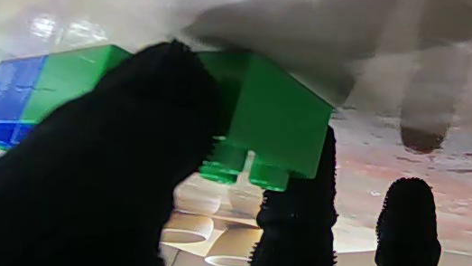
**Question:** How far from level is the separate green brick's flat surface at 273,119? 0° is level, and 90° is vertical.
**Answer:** 89 degrees

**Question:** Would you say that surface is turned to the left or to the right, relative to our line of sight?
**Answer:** Right

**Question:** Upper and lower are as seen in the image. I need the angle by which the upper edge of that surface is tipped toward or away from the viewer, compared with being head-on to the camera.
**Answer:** 1 degree toward

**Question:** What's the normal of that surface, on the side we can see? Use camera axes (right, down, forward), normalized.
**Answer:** (0.69, 0.03, -0.72)

